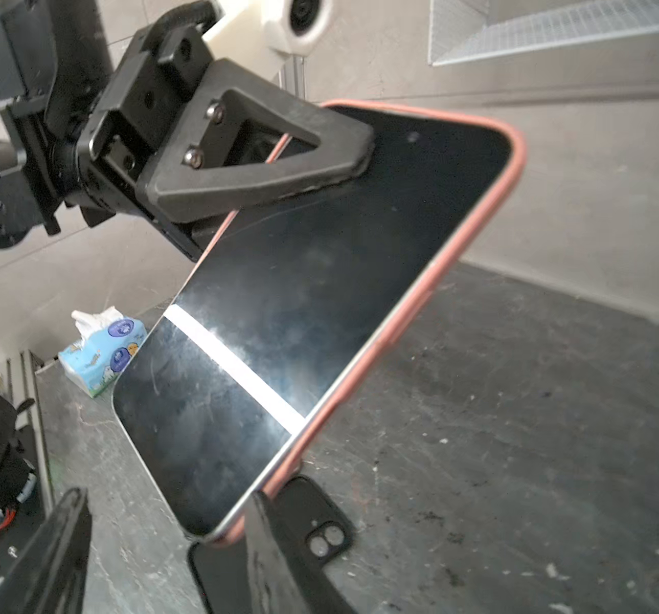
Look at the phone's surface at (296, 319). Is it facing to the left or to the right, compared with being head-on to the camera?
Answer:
To the left.
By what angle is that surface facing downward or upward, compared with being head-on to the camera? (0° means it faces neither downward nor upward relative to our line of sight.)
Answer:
Upward by 21°.
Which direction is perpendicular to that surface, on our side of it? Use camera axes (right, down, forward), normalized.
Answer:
[-0.25, -0.37, -0.90]
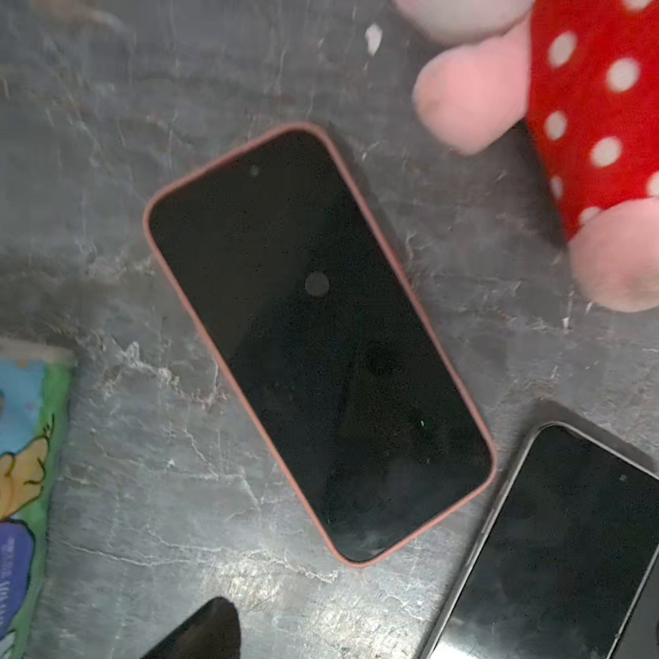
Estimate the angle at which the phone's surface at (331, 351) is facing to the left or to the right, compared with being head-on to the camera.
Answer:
To the left by 5°.
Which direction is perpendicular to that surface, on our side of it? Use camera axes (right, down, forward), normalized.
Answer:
[-0.09, -0.11, -0.99]
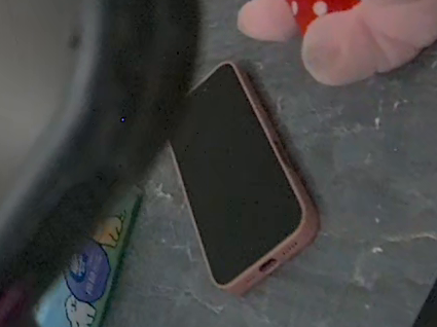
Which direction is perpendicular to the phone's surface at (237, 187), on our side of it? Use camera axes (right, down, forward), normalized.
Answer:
[-0.68, -0.42, -0.59]
